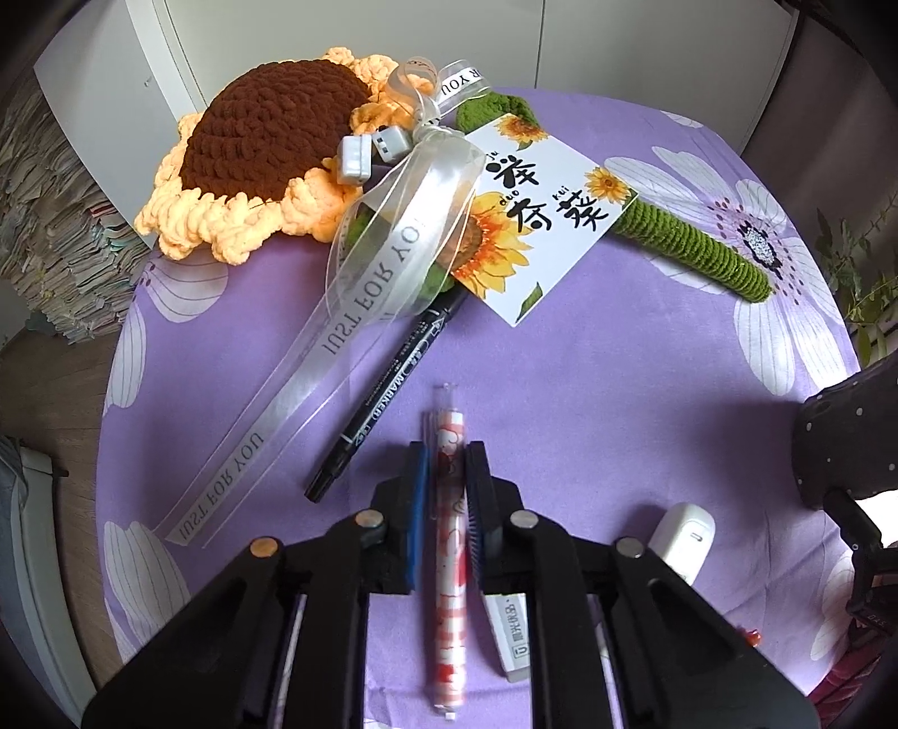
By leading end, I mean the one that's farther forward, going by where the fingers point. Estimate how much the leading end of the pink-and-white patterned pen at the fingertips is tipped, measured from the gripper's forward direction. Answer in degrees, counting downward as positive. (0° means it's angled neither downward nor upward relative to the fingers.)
-54
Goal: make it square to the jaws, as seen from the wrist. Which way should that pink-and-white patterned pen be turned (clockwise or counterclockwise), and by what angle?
Turn it 1 degree CW.
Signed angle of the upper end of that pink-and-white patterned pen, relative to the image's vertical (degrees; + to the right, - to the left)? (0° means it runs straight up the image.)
-1
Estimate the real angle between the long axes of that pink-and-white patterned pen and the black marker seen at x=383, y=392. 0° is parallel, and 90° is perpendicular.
32 degrees.
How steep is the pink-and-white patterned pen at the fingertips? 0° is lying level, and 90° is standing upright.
1 degree.
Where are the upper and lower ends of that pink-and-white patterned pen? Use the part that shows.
x=449, y=385 and x=452, y=720
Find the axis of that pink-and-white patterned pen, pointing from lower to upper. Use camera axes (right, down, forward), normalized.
[-0.01, -0.93, 0.37]
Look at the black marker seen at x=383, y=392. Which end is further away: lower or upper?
Upper.
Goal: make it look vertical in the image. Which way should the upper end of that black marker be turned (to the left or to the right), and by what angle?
Turn it 34 degrees left.
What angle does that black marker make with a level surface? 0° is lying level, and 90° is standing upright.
1 degree.
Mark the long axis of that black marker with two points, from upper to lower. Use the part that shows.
x=459, y=284 and x=311, y=501
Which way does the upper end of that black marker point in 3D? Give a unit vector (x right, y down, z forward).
[0.52, -0.80, 0.30]
